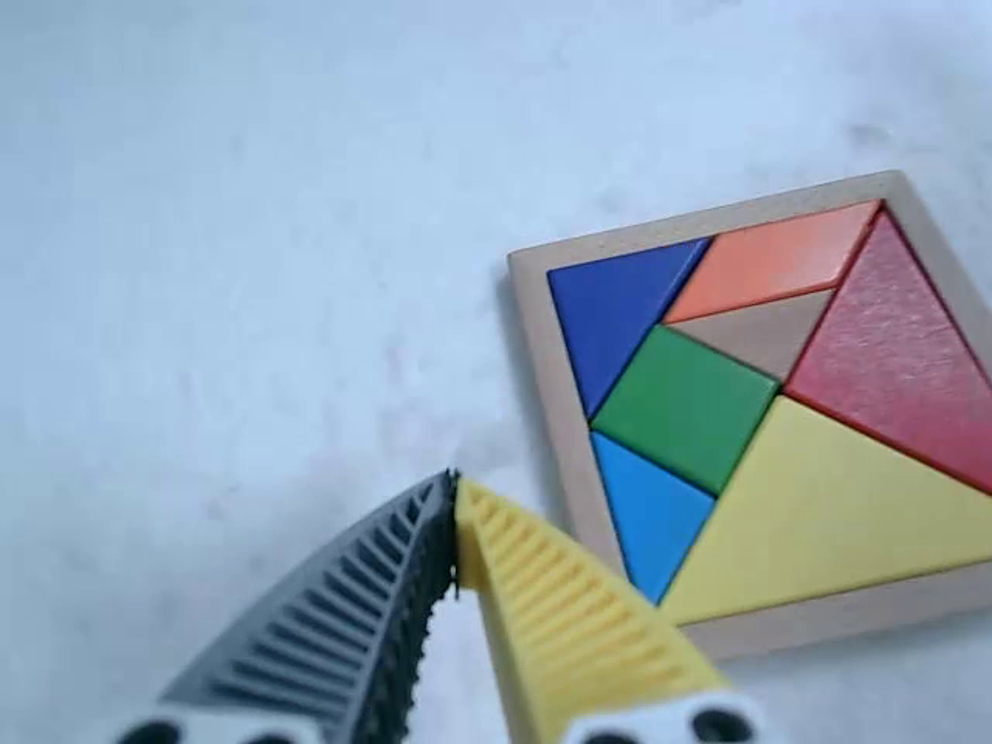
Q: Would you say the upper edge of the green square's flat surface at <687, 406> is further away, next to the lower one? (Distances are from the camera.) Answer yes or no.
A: Yes
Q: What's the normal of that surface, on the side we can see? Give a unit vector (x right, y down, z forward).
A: (-0.11, -0.46, -0.88)
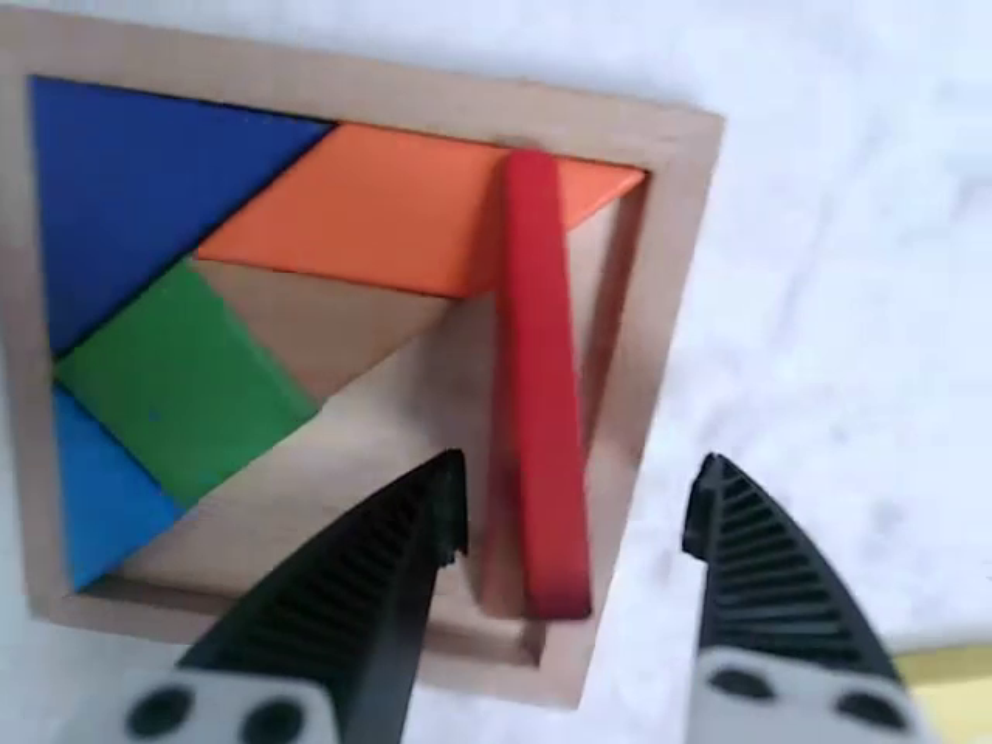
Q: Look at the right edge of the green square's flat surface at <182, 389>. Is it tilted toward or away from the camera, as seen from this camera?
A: Toward the camera
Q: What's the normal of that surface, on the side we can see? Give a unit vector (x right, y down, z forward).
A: (-0.08, 0.35, -0.93)
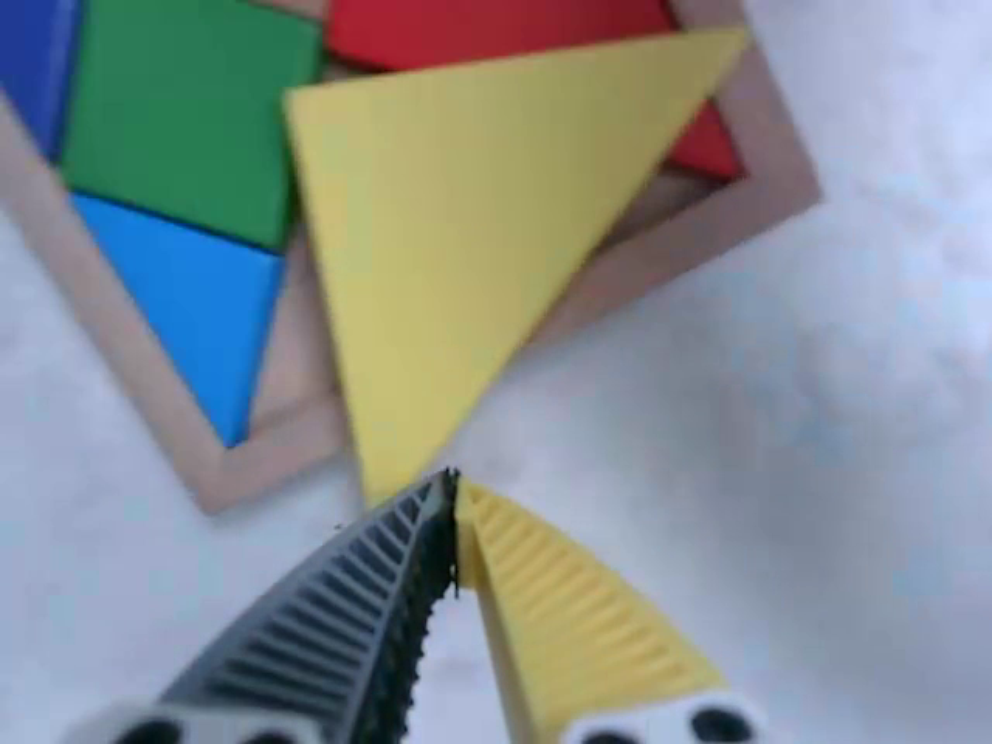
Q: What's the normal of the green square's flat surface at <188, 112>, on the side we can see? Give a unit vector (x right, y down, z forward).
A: (-0.03, 0.16, -0.99)
